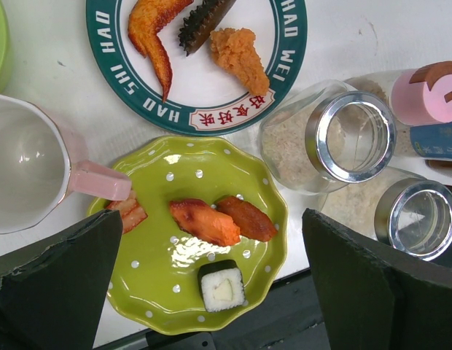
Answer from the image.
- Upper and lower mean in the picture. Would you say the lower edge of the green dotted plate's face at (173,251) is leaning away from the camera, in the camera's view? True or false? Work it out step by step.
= Normal (right, down, forward): [0.22, 0.09, -0.97]
Result: true
